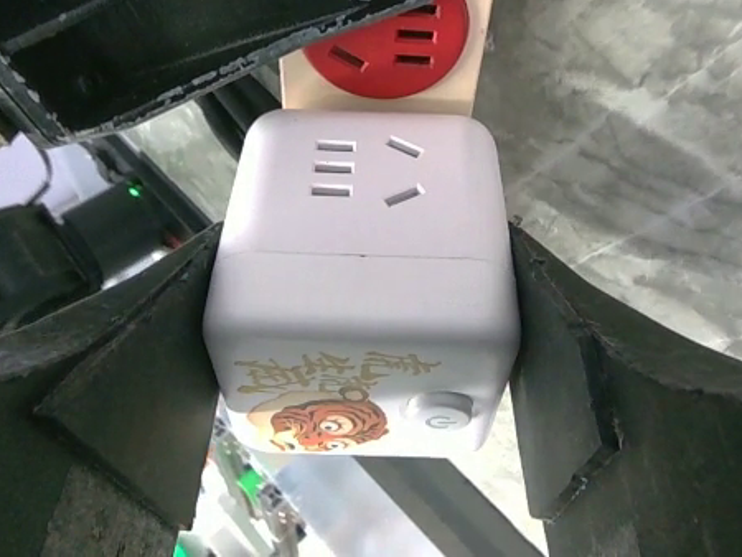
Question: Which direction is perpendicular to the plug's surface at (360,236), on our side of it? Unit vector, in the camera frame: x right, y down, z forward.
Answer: x=0.00, y=-0.53, z=-0.85

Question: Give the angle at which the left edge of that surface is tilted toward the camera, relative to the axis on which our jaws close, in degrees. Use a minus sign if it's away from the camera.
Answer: 2

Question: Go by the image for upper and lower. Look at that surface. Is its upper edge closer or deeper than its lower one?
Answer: deeper

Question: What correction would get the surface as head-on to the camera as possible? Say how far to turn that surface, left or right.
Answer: turn it right by 1°

